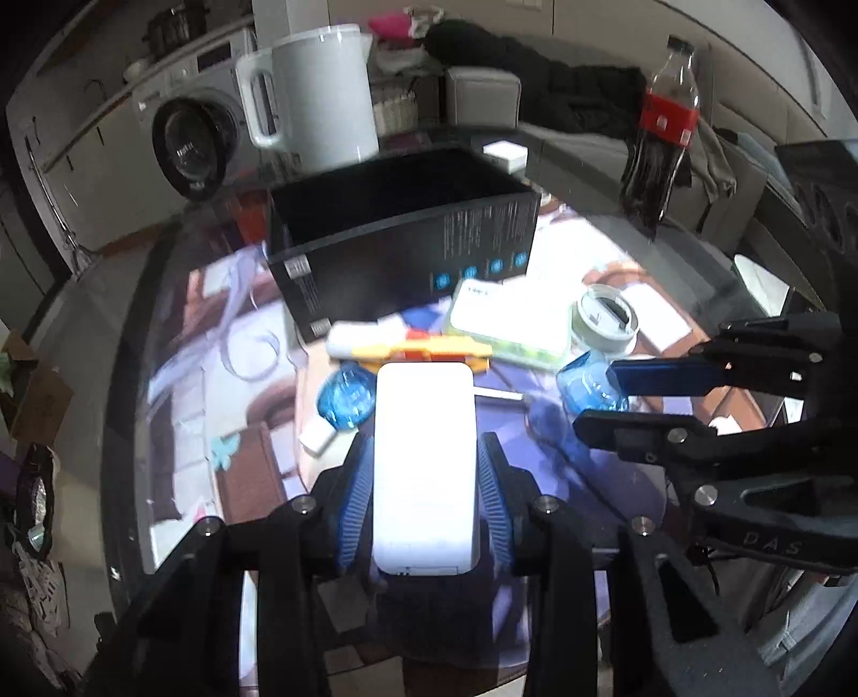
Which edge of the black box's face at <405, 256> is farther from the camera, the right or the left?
right
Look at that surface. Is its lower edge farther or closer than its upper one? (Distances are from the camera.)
farther
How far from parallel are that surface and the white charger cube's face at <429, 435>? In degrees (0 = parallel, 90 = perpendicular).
87°
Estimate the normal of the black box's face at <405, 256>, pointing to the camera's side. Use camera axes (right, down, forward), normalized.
[0.39, 0.72, -0.57]
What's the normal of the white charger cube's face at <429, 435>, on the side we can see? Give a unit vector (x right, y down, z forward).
[-0.01, -0.57, -0.82]
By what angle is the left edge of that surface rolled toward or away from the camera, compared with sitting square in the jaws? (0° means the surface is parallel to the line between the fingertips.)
away by 2°
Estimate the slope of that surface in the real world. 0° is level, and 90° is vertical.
3°
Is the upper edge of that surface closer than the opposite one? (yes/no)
no
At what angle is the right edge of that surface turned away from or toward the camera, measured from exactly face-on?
0°
